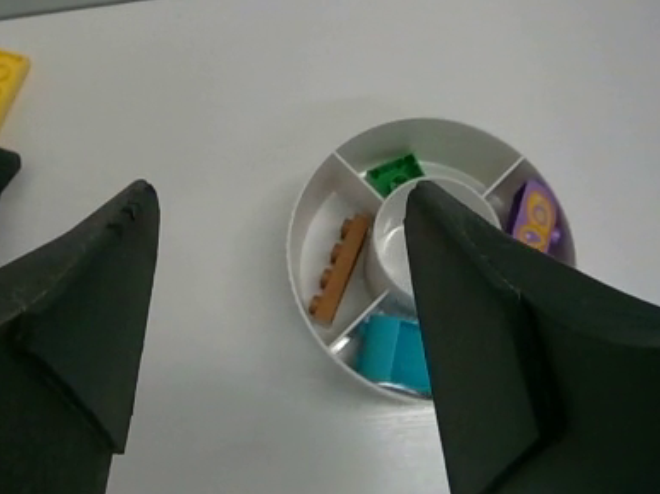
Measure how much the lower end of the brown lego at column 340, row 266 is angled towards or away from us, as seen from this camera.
12° towards.
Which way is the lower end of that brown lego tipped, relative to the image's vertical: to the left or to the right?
Left.
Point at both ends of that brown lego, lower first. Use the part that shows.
column 318, row 322 and column 362, row 212
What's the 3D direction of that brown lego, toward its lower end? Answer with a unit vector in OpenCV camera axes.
[-0.38, 0.90, -0.22]
